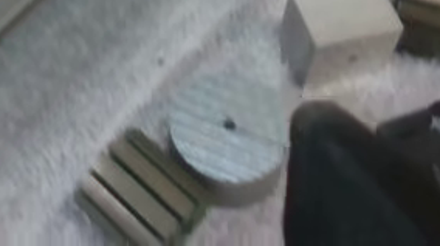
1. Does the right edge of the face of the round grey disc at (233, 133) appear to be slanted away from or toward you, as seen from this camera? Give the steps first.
Normal (right, down, forward): x=0.12, y=-0.44, z=-0.89
Result: Away
